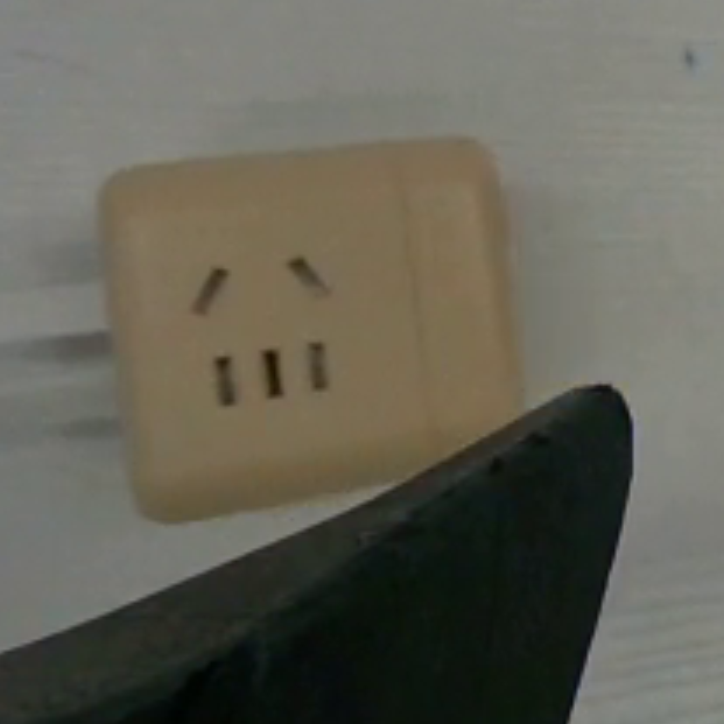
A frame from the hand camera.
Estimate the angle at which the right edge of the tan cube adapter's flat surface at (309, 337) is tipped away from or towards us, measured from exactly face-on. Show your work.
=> Normal (right, down, forward): [-0.03, 0.03, -1.00]
Result: 3° towards
